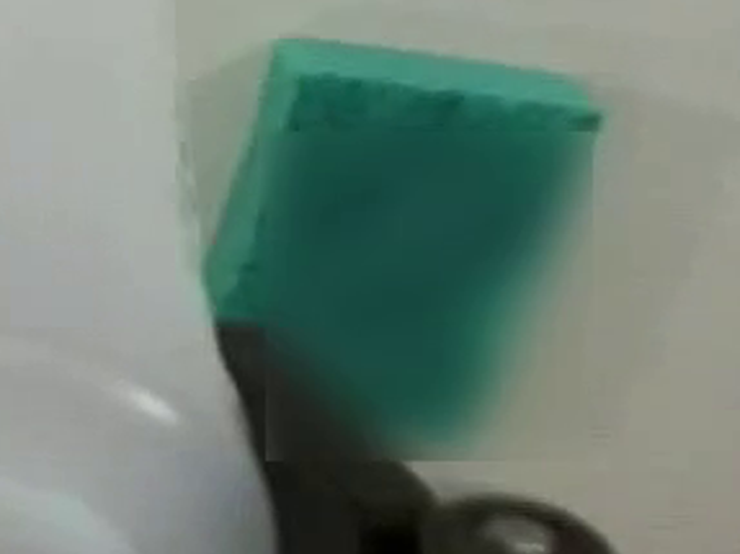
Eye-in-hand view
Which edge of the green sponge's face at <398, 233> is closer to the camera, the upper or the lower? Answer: Upper.
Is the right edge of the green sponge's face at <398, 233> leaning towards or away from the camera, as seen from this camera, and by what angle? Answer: 17 degrees away.
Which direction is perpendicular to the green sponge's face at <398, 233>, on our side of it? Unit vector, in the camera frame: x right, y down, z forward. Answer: x=0.24, y=0.46, z=-0.85
